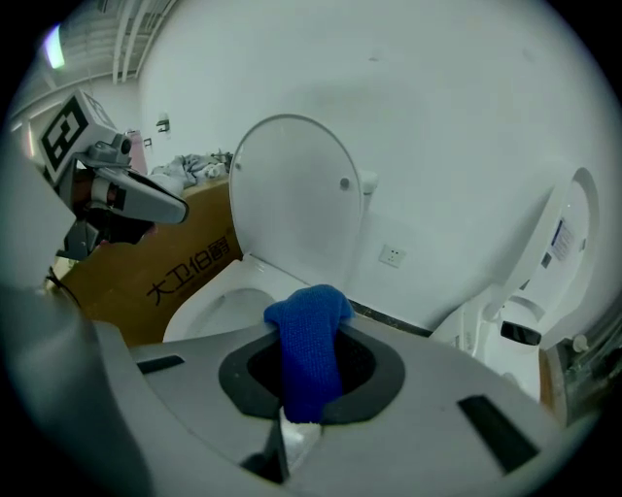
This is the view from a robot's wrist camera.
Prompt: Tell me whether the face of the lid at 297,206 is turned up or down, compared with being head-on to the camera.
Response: Down

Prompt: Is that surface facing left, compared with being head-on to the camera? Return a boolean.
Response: True

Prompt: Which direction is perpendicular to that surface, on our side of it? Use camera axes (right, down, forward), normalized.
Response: x=-0.49, y=0.48, z=-0.73

